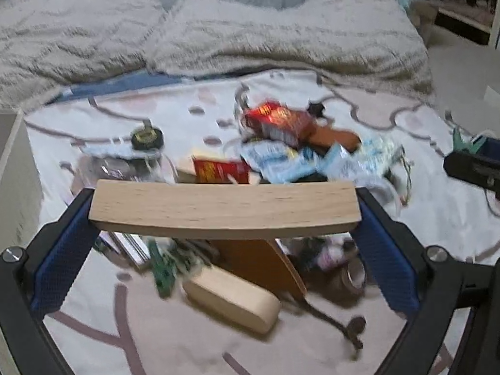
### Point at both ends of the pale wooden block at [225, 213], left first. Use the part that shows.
[90, 204] and [360, 207]

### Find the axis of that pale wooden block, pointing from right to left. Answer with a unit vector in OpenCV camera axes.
(-1.00, 0.00, -0.06)

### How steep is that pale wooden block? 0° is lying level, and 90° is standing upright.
2°

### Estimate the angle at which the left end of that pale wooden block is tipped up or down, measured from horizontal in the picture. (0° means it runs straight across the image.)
up by 1°

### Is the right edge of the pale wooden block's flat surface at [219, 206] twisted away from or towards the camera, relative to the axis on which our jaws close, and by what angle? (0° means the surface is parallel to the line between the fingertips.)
towards the camera by 2°

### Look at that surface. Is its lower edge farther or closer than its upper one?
closer

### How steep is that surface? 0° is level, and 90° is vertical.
14°

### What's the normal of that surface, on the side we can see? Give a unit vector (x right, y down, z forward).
(0.05, -0.48, -0.88)

